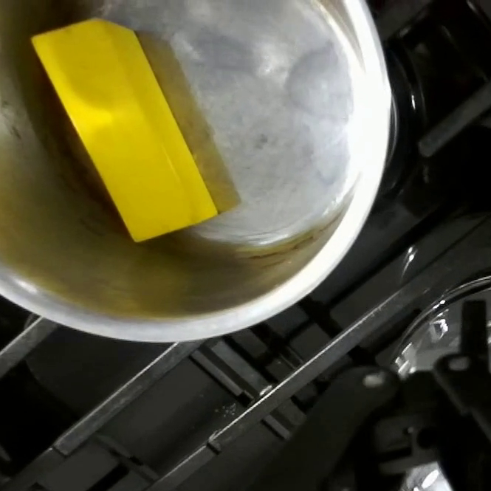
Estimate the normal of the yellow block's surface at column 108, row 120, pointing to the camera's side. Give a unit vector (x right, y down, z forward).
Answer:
x=-0.07, y=0.12, z=-0.99
